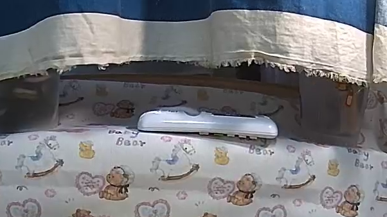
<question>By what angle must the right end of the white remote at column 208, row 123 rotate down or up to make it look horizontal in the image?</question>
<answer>turn it 5° up</answer>
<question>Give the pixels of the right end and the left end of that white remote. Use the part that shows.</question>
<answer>column 277, row 131 and column 138, row 119</answer>
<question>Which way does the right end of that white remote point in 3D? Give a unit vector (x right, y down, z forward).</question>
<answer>x=1.00, y=0.07, z=-0.01</answer>
